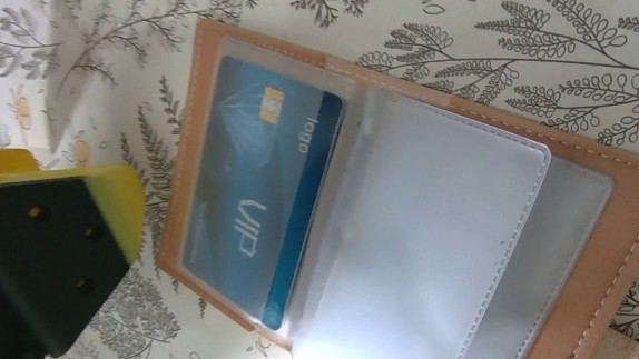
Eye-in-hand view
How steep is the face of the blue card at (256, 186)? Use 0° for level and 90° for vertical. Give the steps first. Normal (right, down, forward): [-0.59, 0.03, -0.80]
Up: [-0.56, 0.06, -0.82]
Result: 3°
